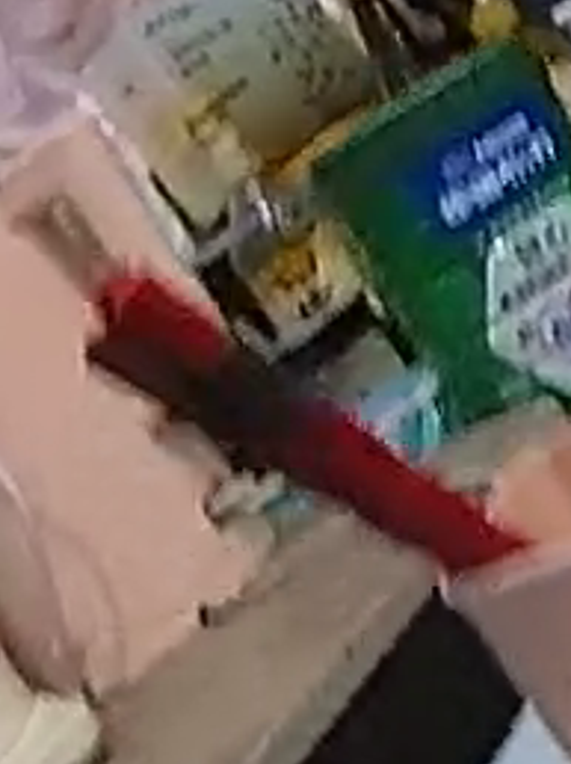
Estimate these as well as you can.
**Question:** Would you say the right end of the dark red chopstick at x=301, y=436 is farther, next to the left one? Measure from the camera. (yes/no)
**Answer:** yes

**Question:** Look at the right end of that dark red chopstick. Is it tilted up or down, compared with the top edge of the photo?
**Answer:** down

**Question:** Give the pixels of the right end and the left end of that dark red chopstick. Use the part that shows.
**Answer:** x=516, y=570 and x=88, y=302

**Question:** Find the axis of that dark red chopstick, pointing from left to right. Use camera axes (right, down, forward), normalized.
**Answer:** [0.84, 0.53, 0.14]

